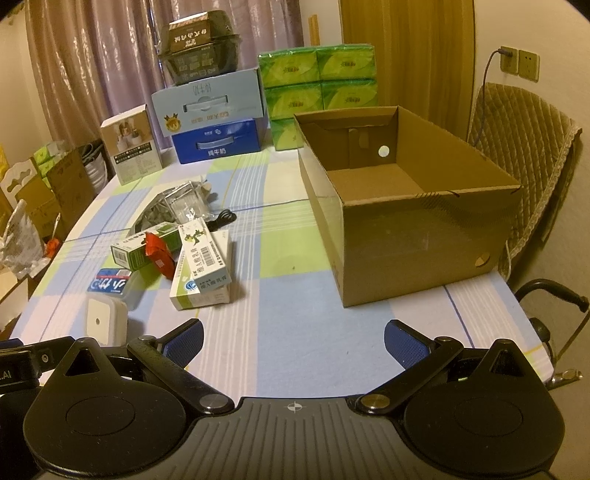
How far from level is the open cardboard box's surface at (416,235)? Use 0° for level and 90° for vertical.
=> 88 deg.
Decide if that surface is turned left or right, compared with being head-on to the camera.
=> Right.
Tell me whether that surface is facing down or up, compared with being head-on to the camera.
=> Down.
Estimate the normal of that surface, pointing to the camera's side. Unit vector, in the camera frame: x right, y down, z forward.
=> (0.12, 0.60, -0.79)
